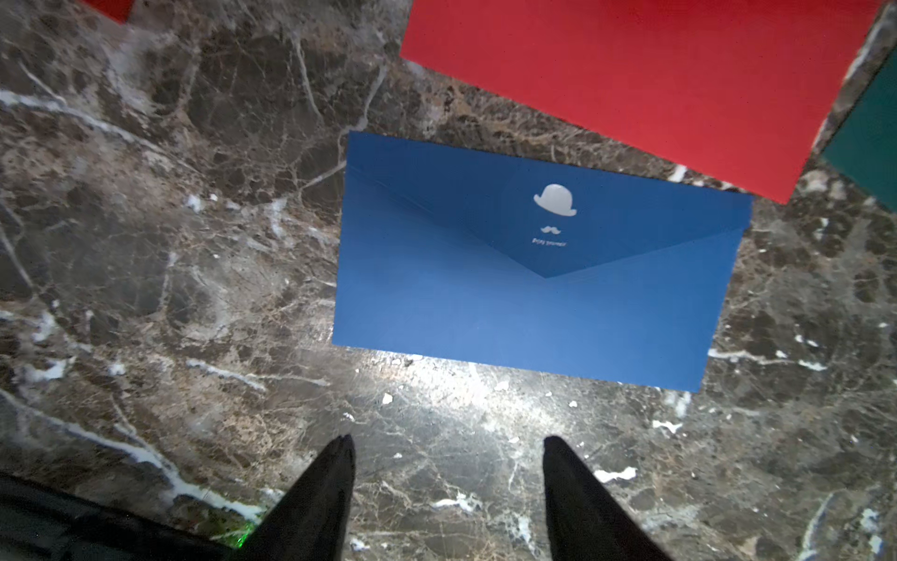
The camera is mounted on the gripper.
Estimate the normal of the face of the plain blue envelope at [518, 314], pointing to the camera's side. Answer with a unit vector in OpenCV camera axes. x=0.04, y=0.22, z=-0.98
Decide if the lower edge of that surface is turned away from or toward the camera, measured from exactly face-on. Away.
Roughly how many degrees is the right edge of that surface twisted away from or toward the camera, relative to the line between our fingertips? Away by 1 degree.
